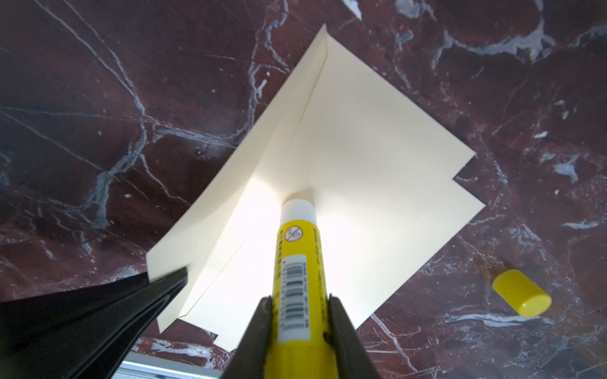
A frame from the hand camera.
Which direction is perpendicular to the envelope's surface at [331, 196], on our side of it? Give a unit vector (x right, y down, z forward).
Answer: (0.10, 0.45, -0.89)
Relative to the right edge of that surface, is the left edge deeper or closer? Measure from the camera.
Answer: closer
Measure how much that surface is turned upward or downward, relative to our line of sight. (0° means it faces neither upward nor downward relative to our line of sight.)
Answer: down by 29°
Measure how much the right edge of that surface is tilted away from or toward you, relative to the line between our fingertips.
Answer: away by 5°
